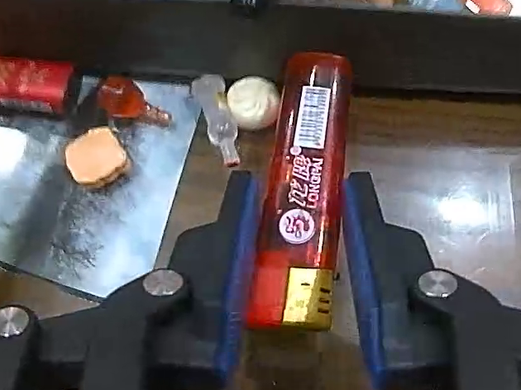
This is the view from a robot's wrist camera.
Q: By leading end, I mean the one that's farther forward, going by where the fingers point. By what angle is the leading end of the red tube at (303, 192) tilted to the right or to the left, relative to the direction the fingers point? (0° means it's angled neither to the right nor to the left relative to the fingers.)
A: 7° to the right.
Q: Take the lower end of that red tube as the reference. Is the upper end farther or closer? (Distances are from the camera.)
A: Farther.
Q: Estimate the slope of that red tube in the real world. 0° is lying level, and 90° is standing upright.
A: 9°.
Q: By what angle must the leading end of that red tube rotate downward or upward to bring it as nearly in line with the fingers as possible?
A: Turn it 27° downward.
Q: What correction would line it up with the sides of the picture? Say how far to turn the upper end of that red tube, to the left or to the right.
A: Turn it 7° to the left.
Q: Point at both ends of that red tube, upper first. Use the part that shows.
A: (320, 53) and (286, 331)
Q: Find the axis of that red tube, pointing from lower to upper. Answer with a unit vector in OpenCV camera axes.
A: (0.16, -0.84, 0.51)
